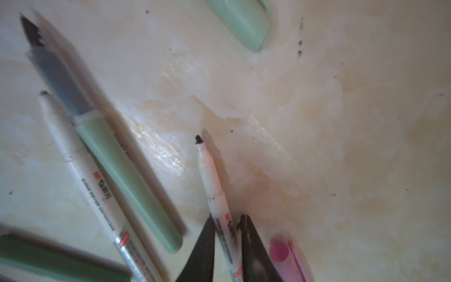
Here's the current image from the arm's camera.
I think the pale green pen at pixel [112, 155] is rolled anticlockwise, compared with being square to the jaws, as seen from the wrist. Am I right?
yes
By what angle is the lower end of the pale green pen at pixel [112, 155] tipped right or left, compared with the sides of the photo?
right by 34 degrees
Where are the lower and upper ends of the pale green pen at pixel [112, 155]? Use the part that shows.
[177, 251] and [17, 16]
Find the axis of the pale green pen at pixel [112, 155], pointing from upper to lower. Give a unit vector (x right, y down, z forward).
(0.42, 0.86, 0.29)
